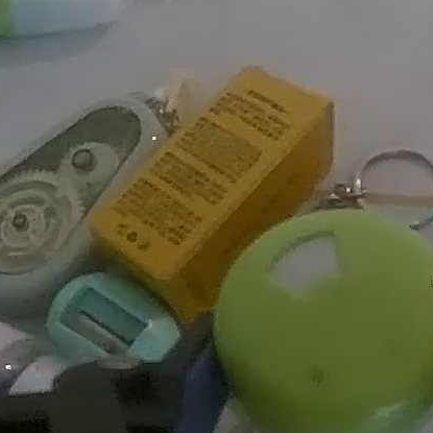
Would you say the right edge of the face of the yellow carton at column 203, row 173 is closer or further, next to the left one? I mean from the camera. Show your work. Normal (right, down, forward): x=-0.17, y=-0.51, z=-0.85
Result: closer
